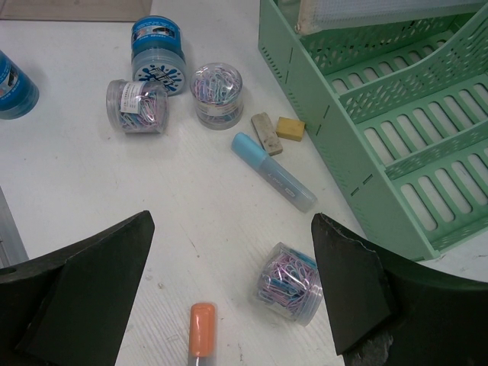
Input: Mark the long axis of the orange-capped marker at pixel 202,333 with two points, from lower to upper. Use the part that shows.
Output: 200,365 and 203,303
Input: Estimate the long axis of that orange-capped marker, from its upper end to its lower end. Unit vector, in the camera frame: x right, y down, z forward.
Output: x=0.00, y=0.93, z=-0.36
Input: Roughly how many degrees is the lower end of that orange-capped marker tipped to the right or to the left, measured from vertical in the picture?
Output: 3 deg left
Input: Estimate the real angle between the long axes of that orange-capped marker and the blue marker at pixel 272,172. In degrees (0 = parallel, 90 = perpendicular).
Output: 46 deg
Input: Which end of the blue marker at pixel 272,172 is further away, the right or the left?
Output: left
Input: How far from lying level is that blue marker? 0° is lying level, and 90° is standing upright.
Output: 2 deg
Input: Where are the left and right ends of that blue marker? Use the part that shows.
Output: 233,137 and 311,207
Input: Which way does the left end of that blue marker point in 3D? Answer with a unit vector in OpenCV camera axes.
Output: x=-0.71, y=-0.67, z=0.22
